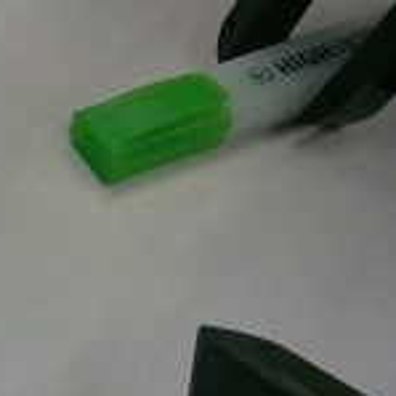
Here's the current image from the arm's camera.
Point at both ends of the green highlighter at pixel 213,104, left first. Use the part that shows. 76,156 and 389,37
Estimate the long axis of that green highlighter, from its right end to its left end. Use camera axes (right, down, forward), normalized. (-0.76, 0.31, -0.57)
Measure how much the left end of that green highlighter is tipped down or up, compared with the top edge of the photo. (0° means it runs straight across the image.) 21 deg down
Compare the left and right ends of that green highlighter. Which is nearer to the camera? Left
